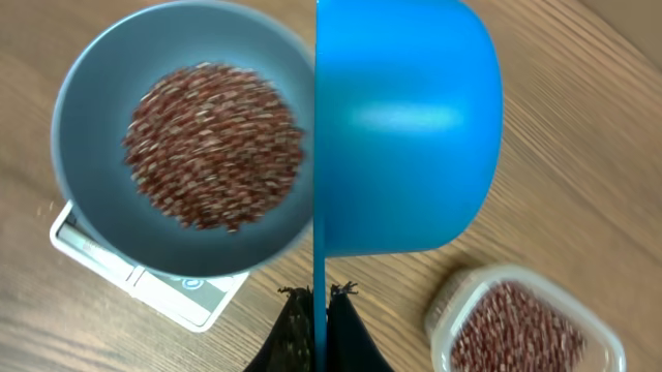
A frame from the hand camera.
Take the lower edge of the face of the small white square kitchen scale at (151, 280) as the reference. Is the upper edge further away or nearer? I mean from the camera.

Nearer.

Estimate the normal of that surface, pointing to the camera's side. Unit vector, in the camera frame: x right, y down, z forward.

x=0.07, y=0.12, z=-0.99

